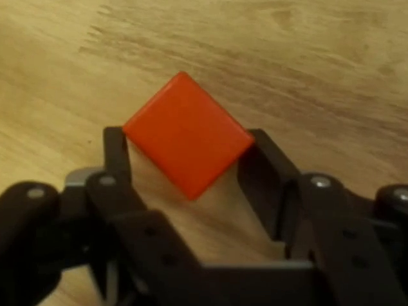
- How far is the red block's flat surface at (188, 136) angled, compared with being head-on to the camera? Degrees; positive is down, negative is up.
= -2
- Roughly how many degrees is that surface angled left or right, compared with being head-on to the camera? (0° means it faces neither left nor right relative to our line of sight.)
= right by 3°
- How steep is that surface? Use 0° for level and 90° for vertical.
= 6°
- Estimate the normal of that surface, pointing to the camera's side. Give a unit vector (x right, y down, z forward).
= [0.08, 0.01, -1.00]
